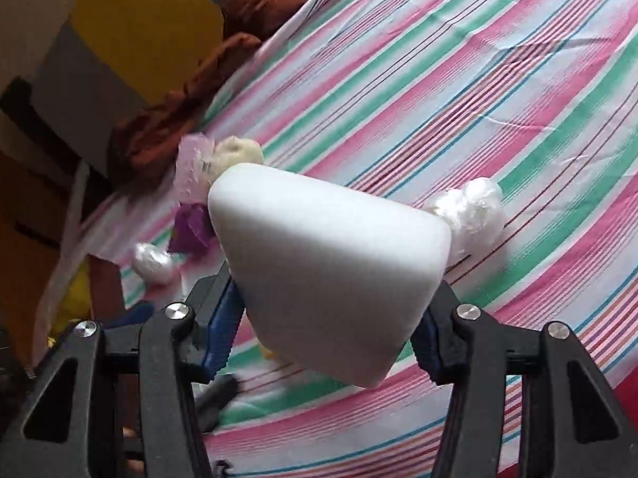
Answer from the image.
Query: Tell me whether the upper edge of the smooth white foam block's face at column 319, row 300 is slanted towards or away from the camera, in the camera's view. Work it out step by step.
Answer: Normal (right, down, forward): (-0.36, 0.70, -0.61)
Result: towards
